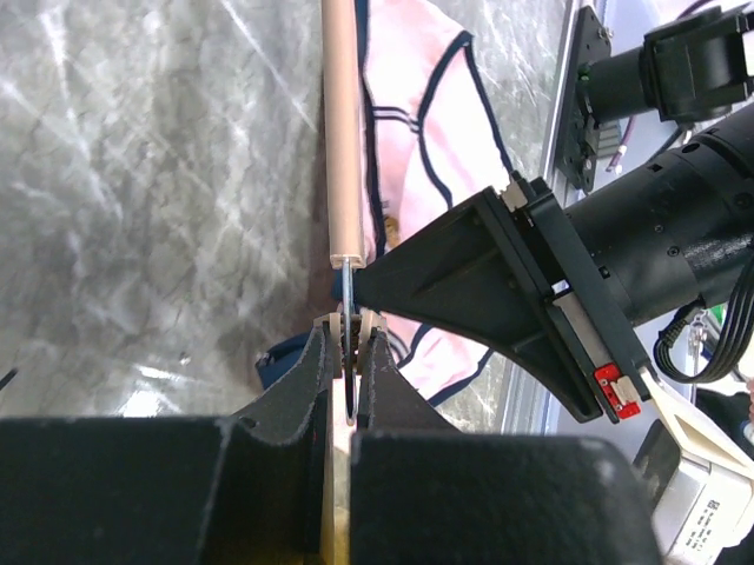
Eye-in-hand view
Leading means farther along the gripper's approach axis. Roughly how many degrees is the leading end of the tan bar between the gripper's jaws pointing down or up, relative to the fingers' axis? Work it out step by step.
Ends: upper (339, 0); lower (347, 268)
Axis, lower to upper (right, down, forward): (-0.03, -1.00, -0.01)
Fingers: (0.01, -0.77, 0.64)
Result: 41° up

